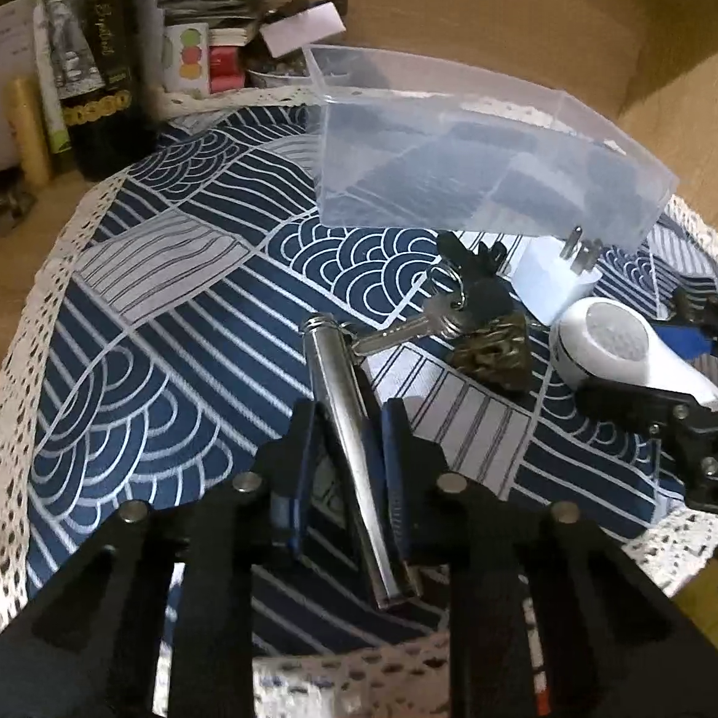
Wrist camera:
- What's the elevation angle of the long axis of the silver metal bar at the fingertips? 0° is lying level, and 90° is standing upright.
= 3 degrees
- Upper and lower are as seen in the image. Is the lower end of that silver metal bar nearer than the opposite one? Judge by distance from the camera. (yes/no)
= yes
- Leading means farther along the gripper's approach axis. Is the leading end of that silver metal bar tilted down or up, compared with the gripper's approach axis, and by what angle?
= 31 degrees up
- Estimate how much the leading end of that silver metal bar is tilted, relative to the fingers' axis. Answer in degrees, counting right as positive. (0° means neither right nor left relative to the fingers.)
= -15
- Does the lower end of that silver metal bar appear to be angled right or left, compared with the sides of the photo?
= right
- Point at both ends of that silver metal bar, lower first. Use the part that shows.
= x=396, y=606 and x=319, y=312
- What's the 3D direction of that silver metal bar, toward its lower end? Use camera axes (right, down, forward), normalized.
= x=0.23, y=0.78, z=-0.58
